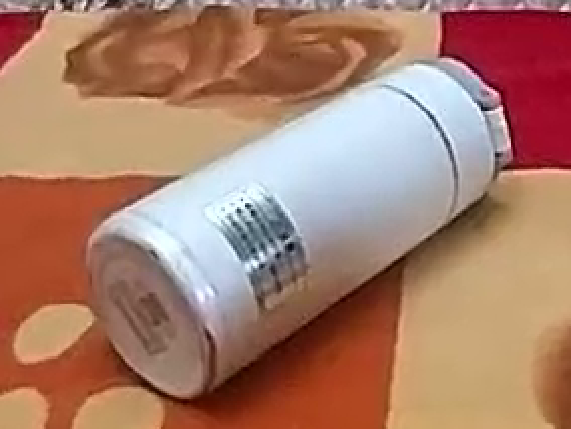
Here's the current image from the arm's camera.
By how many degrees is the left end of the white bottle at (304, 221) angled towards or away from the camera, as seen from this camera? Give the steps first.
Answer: Ends: left (111, 346); right (499, 100)
Axis, right to left (right, down, forward): (-0.69, 0.42, -0.58)
Result: Towards by 38°.
